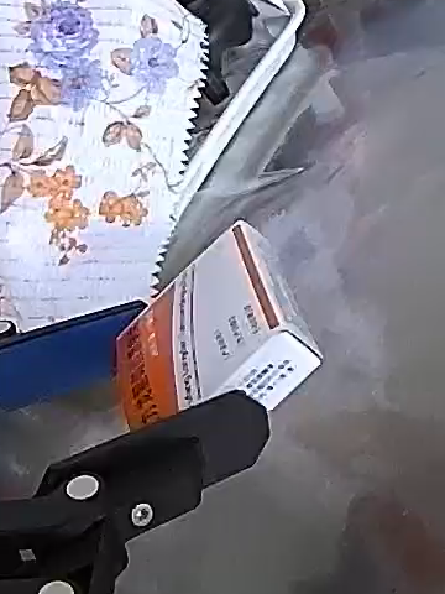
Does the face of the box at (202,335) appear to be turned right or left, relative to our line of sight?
left
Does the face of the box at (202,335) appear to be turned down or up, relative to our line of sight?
up
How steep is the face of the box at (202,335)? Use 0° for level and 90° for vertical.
2 degrees
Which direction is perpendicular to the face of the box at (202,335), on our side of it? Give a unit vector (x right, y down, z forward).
(-0.62, -0.56, -0.54)
